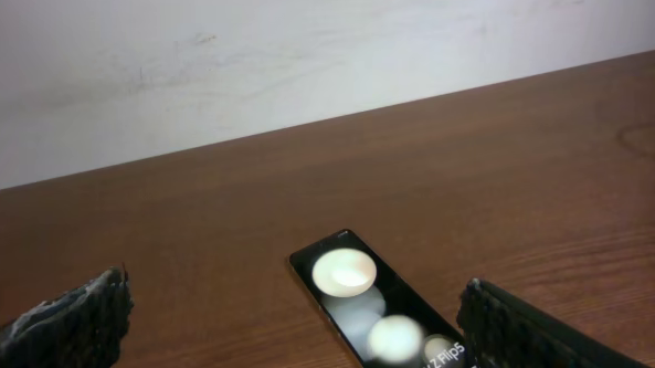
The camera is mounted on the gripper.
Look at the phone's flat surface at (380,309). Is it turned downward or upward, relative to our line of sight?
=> Up
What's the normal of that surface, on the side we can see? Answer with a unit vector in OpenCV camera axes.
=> x=-0.14, y=-0.82, z=-0.55
